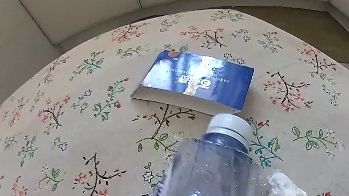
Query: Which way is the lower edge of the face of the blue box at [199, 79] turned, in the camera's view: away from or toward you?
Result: Toward.
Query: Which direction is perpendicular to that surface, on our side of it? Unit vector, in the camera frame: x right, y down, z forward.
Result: (-0.14, -0.65, -0.74)
